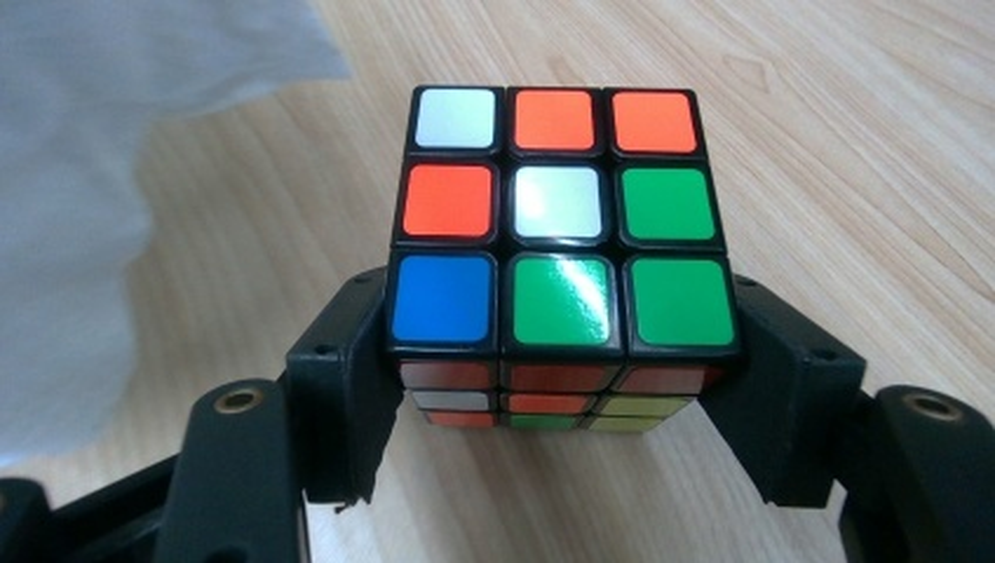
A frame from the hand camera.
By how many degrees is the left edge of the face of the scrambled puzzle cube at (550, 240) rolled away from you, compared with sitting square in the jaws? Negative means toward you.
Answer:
1
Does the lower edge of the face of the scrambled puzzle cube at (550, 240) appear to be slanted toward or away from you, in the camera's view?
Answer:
Toward.
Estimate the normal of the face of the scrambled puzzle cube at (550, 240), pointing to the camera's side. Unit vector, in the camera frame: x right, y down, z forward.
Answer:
x=-0.01, y=-0.44, z=-0.90
